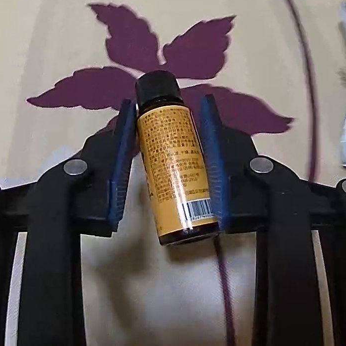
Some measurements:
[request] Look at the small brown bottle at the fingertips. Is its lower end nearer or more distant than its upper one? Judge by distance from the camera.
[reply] nearer
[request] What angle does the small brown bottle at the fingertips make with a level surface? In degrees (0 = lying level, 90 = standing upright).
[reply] 9°
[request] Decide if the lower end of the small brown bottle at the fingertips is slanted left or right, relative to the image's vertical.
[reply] right
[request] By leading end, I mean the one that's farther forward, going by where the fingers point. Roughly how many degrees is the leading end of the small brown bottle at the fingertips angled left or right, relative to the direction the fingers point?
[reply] left by 9°
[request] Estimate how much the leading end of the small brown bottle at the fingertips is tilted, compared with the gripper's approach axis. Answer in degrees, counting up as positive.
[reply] 22
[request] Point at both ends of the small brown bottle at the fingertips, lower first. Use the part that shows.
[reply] (189, 242) and (155, 71)
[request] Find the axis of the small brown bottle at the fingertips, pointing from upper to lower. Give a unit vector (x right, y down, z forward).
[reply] [0.16, 0.89, -0.44]
